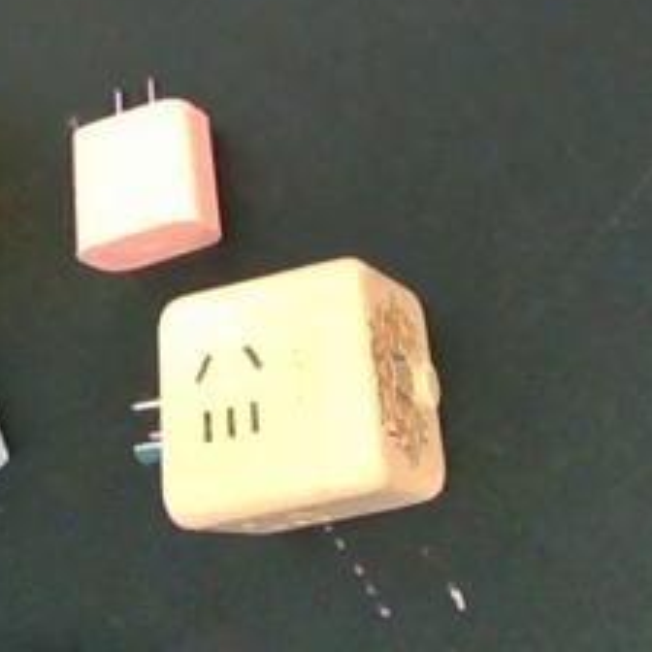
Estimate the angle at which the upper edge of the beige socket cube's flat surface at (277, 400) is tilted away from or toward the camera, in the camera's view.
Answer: 7 deg away
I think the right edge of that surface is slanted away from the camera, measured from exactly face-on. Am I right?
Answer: nope
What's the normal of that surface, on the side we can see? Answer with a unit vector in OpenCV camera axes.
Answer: (-0.37, -0.16, -0.91)
